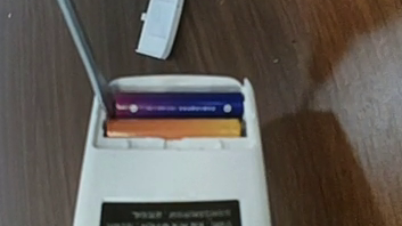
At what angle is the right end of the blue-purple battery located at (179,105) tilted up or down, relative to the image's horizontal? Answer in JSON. {"direction": "none", "degrees": 0}
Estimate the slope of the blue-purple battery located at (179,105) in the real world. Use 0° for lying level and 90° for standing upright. 45°
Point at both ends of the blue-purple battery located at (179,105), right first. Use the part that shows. (243,105) and (115,105)
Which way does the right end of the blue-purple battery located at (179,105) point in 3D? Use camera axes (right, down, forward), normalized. [1.00, 0.00, 0.05]
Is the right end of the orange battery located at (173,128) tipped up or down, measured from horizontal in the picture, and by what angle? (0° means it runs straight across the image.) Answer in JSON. {"direction": "none", "degrees": 0}
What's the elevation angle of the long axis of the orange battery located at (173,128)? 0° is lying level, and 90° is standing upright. 46°
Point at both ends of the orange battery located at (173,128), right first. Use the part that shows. (240,128) and (106,128)
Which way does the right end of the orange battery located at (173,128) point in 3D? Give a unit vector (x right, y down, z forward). [1.00, 0.00, 0.07]
